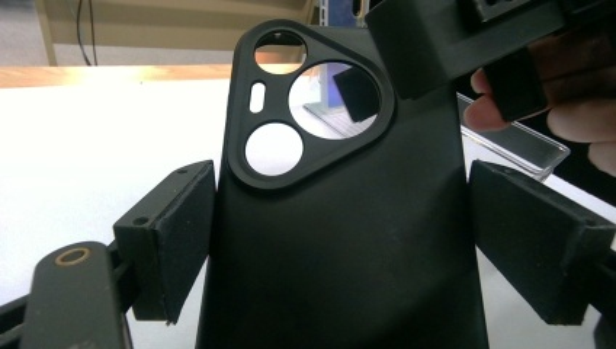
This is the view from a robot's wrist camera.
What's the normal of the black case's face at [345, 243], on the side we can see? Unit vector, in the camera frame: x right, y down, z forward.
x=0.00, y=-0.25, z=-0.97
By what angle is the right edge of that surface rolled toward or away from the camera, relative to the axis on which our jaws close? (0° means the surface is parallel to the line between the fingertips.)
0°.
